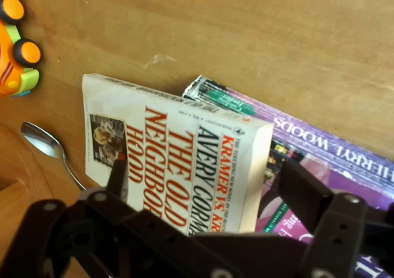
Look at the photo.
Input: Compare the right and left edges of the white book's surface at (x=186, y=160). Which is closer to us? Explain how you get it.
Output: Normal (right, down, forward): [-0.52, 0.30, -0.80]
Result: the right edge
